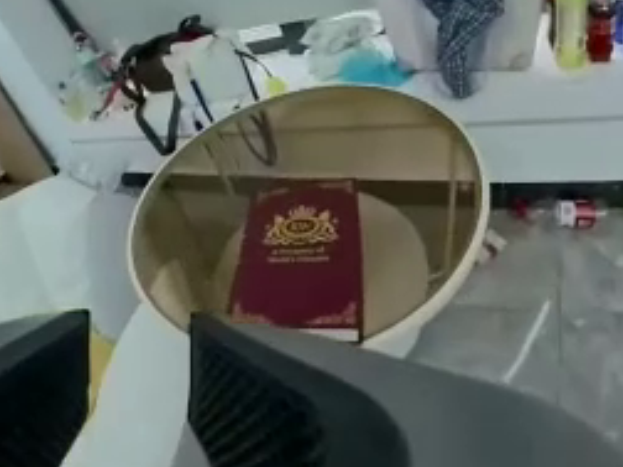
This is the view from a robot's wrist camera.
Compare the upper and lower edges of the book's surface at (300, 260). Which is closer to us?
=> the lower edge
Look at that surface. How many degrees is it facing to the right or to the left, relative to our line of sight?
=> to the left by 16°
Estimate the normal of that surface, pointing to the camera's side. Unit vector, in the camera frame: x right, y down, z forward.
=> x=-0.22, y=-0.58, z=-0.79
